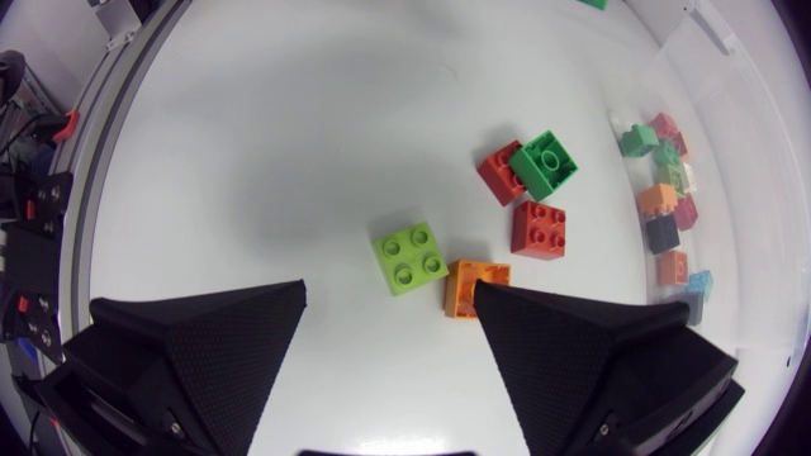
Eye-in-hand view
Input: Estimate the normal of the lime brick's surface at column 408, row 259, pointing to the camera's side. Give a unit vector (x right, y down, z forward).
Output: (0.13, -0.24, -0.96)
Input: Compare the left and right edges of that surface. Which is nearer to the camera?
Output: the left edge
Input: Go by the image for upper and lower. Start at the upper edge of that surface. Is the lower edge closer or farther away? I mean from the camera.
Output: closer
